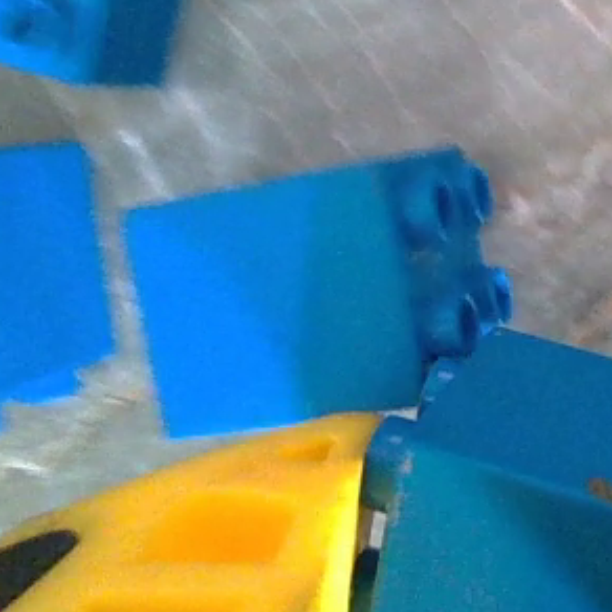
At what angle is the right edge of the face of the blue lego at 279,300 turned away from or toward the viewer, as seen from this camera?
Toward the viewer by 31°.
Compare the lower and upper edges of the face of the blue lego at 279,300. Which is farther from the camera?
The lower edge.
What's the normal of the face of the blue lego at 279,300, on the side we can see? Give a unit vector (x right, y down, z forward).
(-0.49, 0.18, -0.85)
